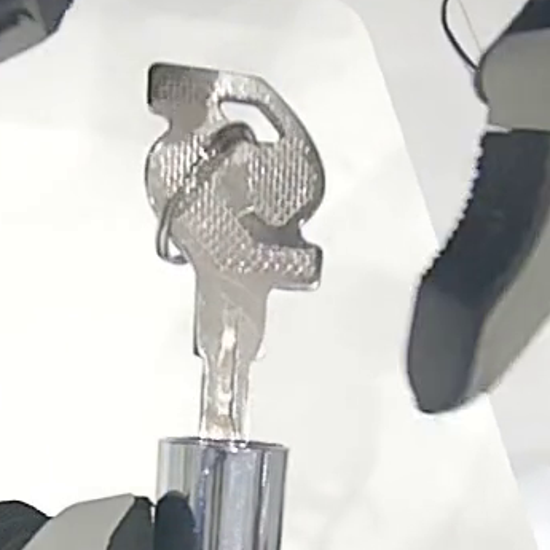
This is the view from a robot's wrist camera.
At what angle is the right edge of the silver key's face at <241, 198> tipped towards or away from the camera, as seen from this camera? 3 degrees away from the camera
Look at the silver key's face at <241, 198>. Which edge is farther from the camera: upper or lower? the upper edge
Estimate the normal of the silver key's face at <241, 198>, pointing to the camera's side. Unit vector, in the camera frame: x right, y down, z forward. [0.10, -0.18, -0.98]
